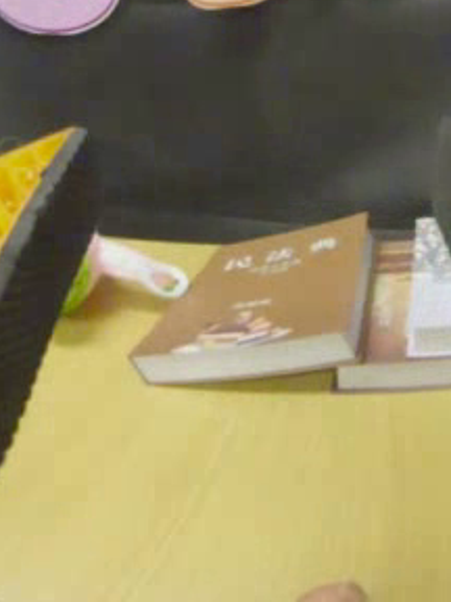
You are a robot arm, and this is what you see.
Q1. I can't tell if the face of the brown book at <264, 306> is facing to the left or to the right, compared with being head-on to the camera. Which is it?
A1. To the left

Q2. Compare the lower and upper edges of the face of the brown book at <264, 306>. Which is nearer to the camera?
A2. The lower edge

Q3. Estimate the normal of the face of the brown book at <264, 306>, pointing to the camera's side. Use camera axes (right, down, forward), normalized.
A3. (-0.35, -0.85, -0.40)

